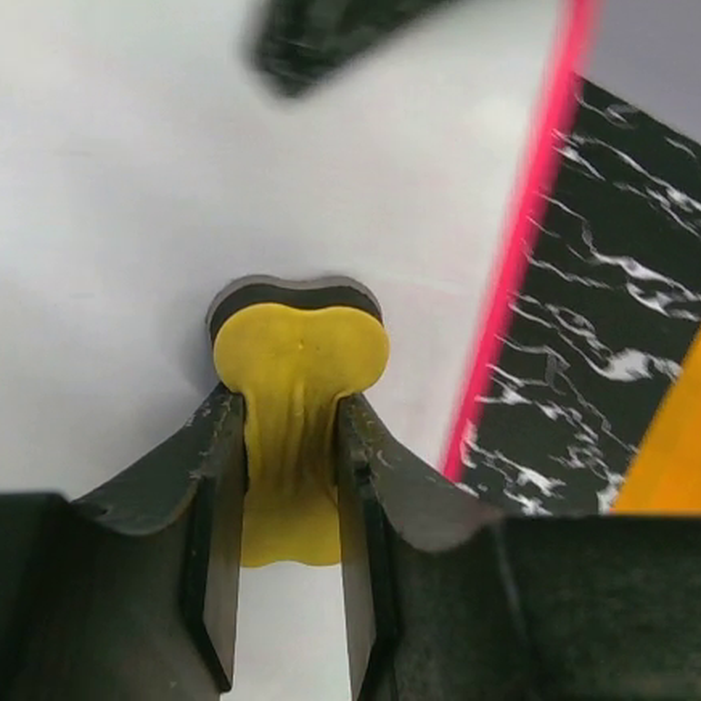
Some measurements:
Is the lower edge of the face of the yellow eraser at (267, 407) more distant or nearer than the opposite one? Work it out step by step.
Normal (right, down, forward): (0.19, 0.45, -0.87)
Result: More distant.
